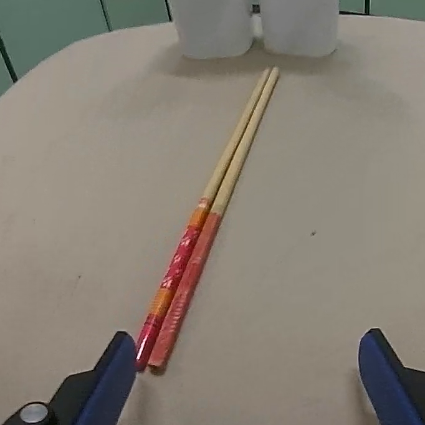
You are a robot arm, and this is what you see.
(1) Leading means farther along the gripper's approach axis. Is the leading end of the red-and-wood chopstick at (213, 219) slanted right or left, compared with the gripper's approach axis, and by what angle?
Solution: Right by 17°.
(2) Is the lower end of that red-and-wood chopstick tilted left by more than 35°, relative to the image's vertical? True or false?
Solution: False.
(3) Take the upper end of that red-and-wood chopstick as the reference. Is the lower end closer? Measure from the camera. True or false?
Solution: True.
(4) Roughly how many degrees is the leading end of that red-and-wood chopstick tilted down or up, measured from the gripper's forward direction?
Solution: Up by 35°.
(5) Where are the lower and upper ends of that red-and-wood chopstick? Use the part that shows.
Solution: (154, 372) and (277, 68)
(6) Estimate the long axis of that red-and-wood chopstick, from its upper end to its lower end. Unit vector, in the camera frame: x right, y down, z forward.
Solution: (-0.30, 0.71, -0.64)
